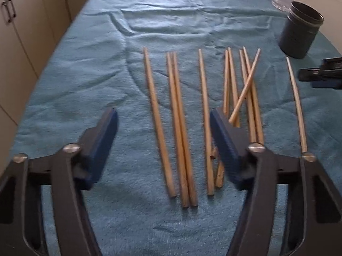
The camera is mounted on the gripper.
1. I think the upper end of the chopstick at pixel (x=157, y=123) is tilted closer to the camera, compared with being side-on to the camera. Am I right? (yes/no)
No.
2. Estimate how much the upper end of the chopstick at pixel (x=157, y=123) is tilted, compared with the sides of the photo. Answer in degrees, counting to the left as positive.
11
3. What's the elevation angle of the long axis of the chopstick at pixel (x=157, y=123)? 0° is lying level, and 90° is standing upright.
1°.
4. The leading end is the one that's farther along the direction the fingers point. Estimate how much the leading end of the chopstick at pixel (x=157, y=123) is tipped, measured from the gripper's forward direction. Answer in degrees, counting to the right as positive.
-11
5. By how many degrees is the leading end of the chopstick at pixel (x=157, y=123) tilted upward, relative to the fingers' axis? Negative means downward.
25
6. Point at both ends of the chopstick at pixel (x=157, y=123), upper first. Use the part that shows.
(x=144, y=47) and (x=173, y=197)
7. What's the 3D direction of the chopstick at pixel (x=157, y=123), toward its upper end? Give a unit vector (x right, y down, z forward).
(-0.20, -0.86, 0.47)
